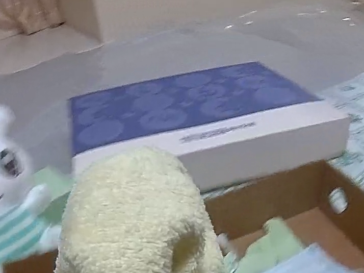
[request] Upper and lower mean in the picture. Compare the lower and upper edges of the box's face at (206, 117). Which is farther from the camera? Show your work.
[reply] Normal (right, down, forward): (-0.10, -0.88, -0.47)
Result: Upper.
